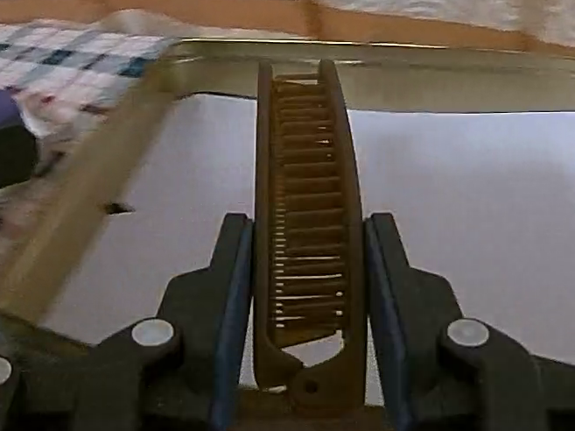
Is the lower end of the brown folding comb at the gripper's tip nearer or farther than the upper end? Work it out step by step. Ends: lower [308, 415]; upper [306, 61]
Axis, upper to lower (right, down, forward): (-0.02, 0.88, -0.48)
Result: nearer
